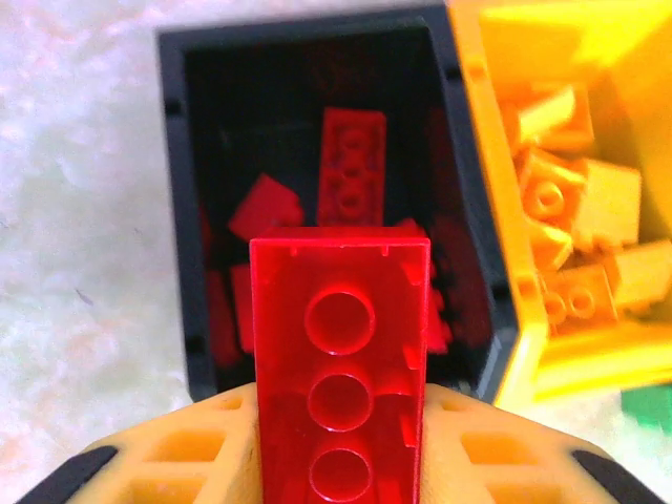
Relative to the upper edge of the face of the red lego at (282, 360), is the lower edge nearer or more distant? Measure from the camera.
more distant
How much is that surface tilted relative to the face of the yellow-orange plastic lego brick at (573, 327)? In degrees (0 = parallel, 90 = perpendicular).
16 degrees
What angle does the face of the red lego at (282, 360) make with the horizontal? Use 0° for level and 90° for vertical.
16 degrees
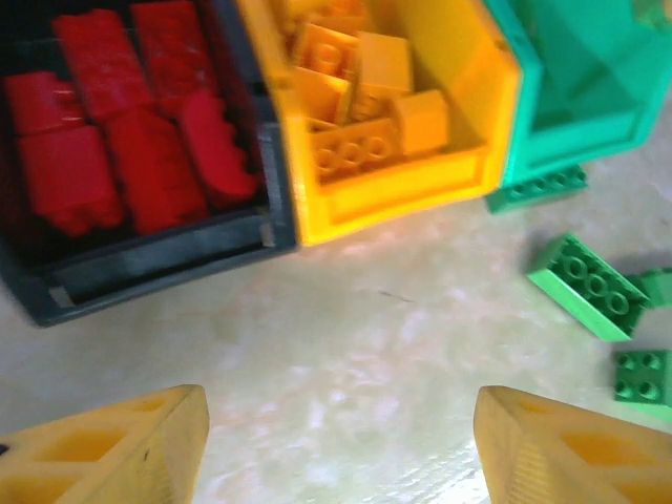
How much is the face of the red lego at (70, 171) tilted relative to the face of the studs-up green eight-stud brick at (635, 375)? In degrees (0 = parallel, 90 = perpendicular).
87 degrees
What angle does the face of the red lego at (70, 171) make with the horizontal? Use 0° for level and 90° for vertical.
1 degree
